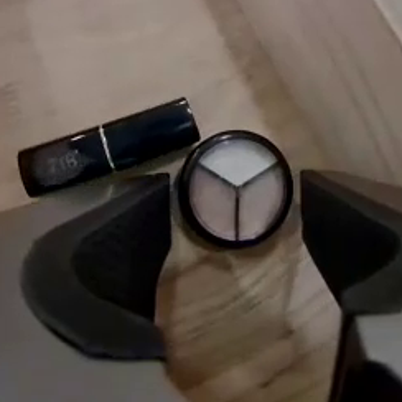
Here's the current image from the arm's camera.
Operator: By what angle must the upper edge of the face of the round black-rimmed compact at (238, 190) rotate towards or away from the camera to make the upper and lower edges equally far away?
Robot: Turn it away from the camera by 2°
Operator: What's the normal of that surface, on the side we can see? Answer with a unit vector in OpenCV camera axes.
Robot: x=-0.03, y=0.07, z=-1.00
